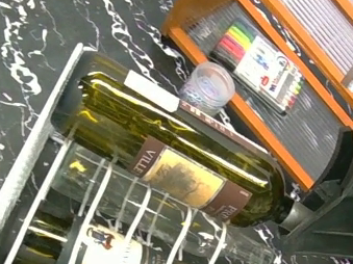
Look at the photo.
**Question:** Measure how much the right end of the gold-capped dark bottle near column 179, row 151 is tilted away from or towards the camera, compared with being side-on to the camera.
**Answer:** away from the camera by 14 degrees

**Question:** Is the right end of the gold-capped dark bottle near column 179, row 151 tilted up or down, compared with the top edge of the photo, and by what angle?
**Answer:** down by 30 degrees

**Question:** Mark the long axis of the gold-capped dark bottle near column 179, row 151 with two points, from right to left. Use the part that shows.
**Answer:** column 288, row 214 and column 65, row 85

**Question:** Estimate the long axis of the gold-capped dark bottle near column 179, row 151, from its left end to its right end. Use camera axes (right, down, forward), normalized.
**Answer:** x=0.85, y=0.49, z=0.20

